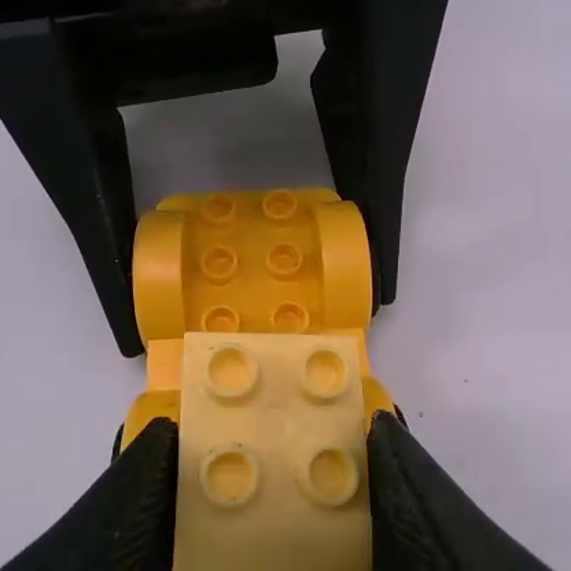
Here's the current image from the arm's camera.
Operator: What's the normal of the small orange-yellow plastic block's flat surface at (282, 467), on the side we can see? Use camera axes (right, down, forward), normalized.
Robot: (0.09, -0.38, -0.92)
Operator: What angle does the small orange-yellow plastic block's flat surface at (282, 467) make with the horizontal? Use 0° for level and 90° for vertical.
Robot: 6 degrees
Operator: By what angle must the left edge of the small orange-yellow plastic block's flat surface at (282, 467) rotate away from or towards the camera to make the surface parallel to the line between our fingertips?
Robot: Turn it away from the camera by 4 degrees
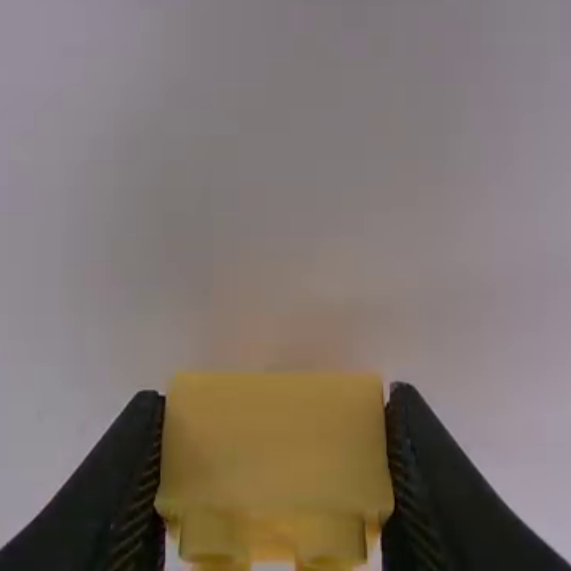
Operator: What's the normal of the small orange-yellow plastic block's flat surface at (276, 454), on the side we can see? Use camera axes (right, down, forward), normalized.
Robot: (-0.03, -0.46, -0.89)
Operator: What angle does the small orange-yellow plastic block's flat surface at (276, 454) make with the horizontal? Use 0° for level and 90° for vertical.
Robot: 58 degrees
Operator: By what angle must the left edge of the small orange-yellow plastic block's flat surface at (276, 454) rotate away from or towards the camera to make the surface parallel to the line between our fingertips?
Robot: Turn it towards the camera by 3 degrees
